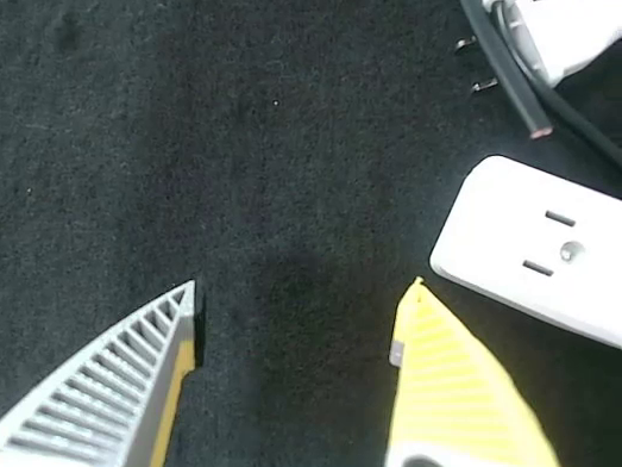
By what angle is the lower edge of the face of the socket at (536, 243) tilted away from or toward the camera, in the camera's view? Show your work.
Normal (right, down, forward): x=-0.12, y=-0.13, z=-0.98
Result: Toward by 7°.
